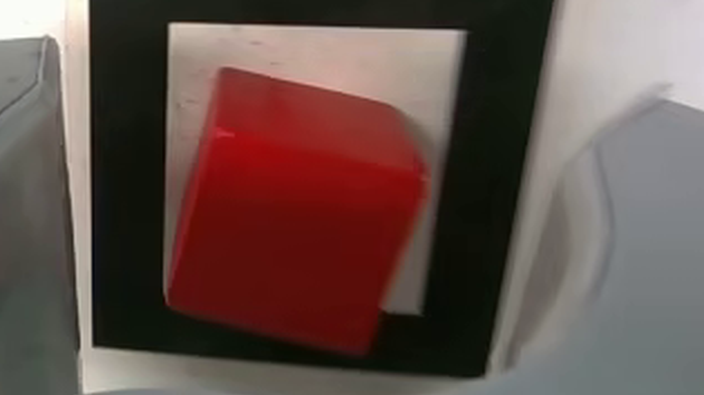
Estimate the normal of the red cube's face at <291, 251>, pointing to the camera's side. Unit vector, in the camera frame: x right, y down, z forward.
x=0.08, y=0.45, z=-0.89
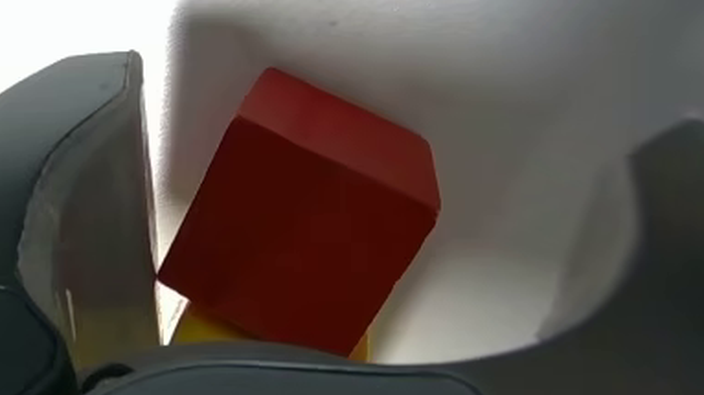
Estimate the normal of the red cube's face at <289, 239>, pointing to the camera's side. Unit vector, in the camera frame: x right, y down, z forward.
x=0.00, y=0.29, z=-0.96
